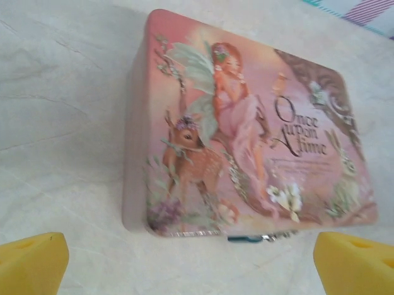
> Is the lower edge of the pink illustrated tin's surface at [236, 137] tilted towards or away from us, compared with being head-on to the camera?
Towards.
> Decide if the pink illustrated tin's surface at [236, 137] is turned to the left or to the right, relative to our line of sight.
Right.
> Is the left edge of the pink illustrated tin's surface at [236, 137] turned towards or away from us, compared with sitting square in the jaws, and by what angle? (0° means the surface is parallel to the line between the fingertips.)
Towards by 26°.
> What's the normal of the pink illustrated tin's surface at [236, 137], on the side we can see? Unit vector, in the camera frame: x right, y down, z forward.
(0.46, -0.29, -0.84)
